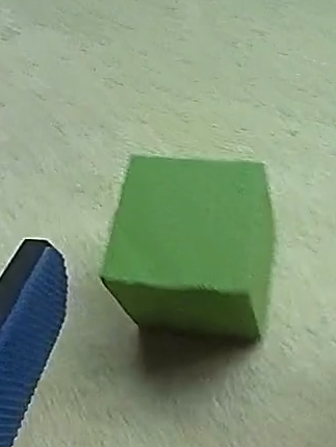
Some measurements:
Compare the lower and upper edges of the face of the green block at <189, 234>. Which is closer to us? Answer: the lower edge
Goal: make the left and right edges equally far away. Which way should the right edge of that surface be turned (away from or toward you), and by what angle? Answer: turn it away from me by 5 degrees
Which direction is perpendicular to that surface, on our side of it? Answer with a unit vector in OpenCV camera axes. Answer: (-0.12, -0.40, -0.91)
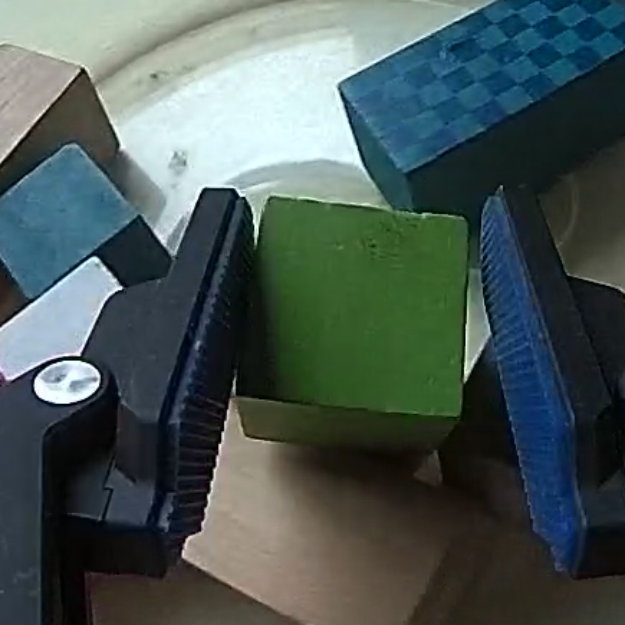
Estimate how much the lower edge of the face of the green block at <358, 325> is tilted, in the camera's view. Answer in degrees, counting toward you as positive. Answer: 6
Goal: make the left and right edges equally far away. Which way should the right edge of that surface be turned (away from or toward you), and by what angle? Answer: turn it away from me by 3 degrees
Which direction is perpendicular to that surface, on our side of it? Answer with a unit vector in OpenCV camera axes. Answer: (-0.09, -0.13, -0.99)
